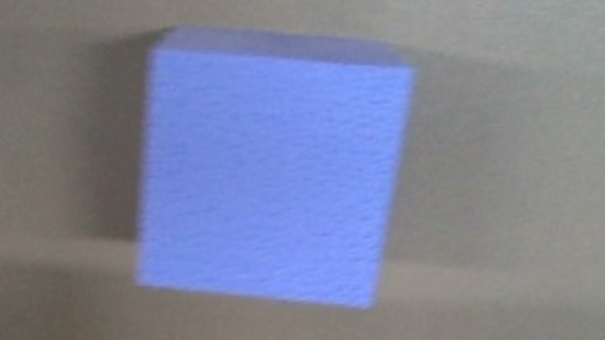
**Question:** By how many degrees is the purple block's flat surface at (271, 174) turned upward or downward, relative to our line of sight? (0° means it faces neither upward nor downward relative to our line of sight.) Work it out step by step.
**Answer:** Normal (right, down, forward): (0.02, 0.25, -0.97)
Result: 15° downward

